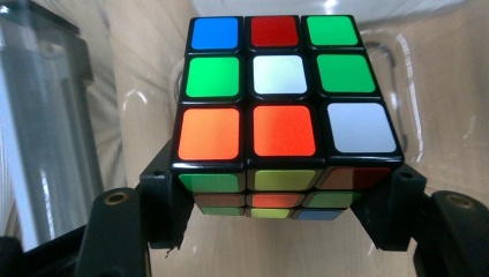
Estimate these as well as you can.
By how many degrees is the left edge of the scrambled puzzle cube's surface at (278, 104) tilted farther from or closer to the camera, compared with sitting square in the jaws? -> 2° farther
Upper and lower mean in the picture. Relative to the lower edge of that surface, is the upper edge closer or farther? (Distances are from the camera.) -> farther
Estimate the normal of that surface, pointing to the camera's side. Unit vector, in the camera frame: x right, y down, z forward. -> x=-0.03, y=-0.45, z=-0.89
